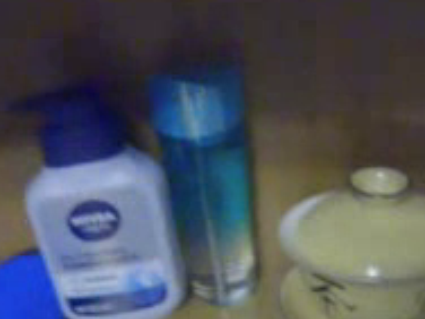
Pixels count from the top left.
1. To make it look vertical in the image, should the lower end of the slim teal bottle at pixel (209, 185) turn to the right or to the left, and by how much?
turn it 8° to the left
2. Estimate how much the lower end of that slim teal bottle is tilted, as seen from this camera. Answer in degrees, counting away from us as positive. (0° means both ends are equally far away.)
25
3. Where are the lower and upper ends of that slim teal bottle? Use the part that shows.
(226, 304) and (193, 67)
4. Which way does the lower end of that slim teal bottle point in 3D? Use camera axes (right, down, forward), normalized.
[0.11, 0.92, 0.36]
